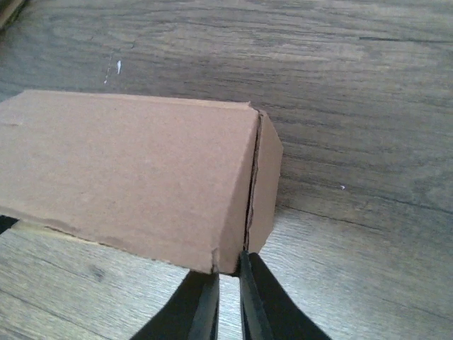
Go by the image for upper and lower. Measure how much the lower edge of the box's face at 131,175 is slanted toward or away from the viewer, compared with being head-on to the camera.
41 degrees toward
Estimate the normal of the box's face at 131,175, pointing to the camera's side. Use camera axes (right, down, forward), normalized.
x=-0.07, y=-0.64, z=-0.76
